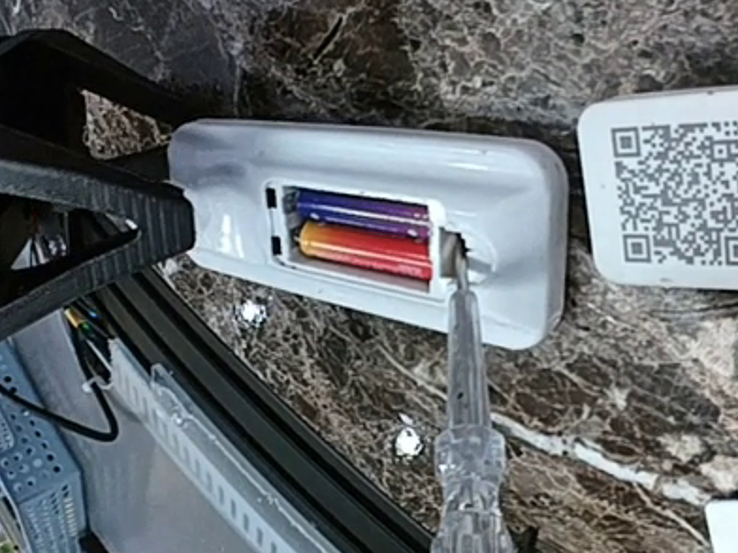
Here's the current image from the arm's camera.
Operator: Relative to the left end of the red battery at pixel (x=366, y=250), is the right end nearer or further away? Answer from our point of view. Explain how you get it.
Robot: Ends: right (x=434, y=263); left (x=298, y=237)
Axis, left to right (right, down, forward): [0.81, 0.17, -0.56]
Result: nearer
